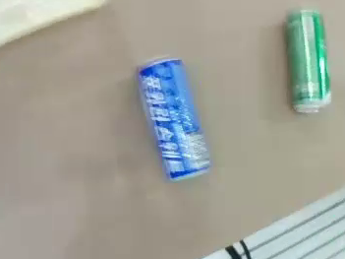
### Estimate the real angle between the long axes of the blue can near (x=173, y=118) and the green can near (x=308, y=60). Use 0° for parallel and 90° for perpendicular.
15 deg

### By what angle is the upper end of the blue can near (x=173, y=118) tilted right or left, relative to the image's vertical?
18 deg left

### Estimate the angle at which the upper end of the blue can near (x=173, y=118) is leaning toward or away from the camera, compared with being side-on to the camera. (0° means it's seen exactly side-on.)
7 deg away from the camera

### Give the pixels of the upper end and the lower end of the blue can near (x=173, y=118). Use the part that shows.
(x=155, y=60) and (x=192, y=176)

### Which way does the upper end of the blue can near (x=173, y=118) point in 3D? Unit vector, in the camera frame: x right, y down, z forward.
[-0.30, -0.95, 0.09]

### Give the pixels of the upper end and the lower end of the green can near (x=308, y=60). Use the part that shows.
(x=302, y=10) and (x=311, y=111)

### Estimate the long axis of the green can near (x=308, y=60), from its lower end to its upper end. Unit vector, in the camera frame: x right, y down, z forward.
[-0.04, -1.00, 0.09]

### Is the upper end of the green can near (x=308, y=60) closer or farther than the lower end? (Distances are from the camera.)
farther

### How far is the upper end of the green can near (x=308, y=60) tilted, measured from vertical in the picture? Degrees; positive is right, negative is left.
-5

